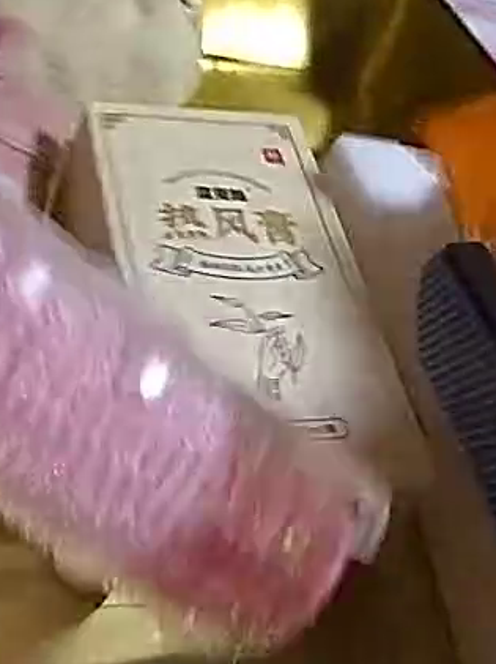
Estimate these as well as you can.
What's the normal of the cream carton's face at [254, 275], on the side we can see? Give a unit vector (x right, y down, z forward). x=0.32, y=-0.52, z=-0.79
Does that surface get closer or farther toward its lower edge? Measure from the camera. Closer
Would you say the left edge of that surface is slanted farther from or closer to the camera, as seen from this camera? Closer
